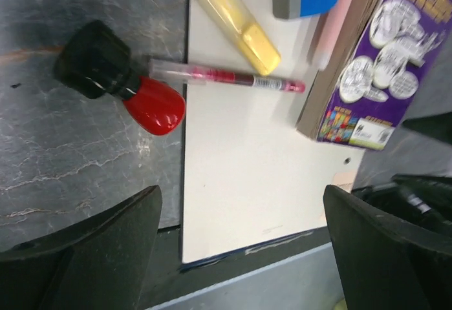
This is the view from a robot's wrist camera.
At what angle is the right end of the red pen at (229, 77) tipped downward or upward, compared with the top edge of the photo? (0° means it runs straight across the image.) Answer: downward by 7 deg
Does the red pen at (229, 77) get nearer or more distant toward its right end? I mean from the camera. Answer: more distant
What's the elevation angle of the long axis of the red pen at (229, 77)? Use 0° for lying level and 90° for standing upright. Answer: 5 deg
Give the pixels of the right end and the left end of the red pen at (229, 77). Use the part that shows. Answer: (305, 87) and (149, 67)
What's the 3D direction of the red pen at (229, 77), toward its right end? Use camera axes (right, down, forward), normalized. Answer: x=0.89, y=-0.03, z=0.46
